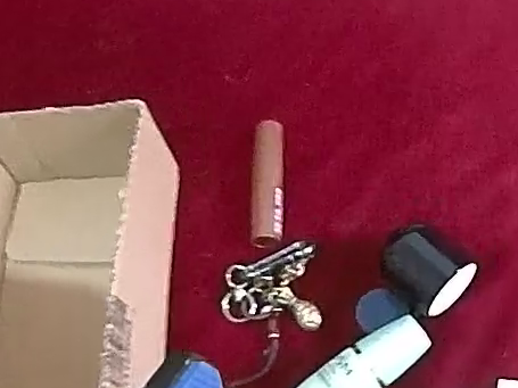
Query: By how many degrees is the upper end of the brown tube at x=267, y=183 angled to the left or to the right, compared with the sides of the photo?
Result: Right by 1°
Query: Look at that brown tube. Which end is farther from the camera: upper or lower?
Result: Upper
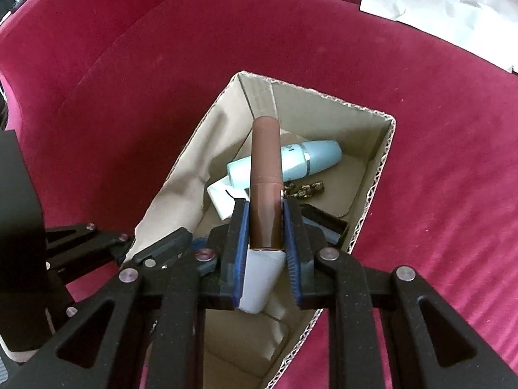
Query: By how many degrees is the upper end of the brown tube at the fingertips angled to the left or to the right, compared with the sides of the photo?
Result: Right by 1°
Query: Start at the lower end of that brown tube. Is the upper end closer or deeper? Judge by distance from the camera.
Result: Deeper
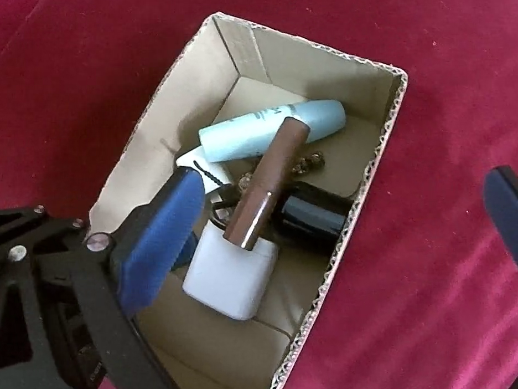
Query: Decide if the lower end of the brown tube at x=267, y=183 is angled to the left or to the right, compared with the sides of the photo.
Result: Left
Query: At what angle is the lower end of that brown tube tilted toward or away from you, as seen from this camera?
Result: Toward by 5°
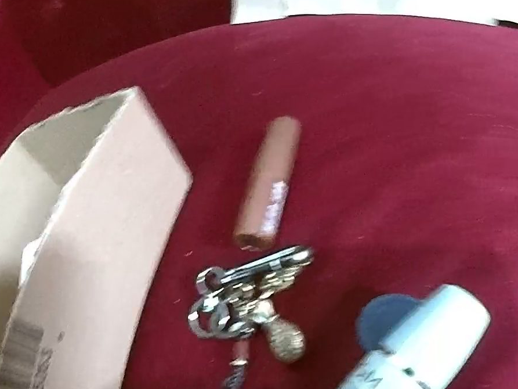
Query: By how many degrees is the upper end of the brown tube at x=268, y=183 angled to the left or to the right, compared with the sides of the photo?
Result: Right by 14°
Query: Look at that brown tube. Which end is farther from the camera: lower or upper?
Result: Upper
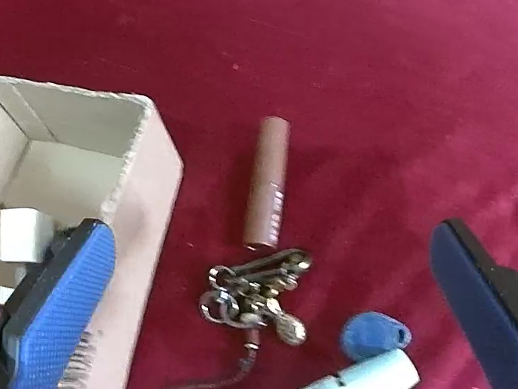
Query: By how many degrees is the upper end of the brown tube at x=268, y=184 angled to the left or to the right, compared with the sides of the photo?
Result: Right by 7°
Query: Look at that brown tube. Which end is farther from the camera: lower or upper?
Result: Upper
